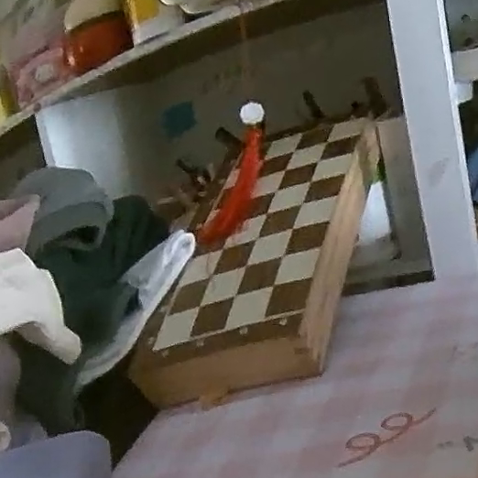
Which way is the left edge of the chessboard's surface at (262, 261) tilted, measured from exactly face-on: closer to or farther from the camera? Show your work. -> Normal (right, down, forward): [-0.45, -0.73, -0.52]
Result: Farther from the camera
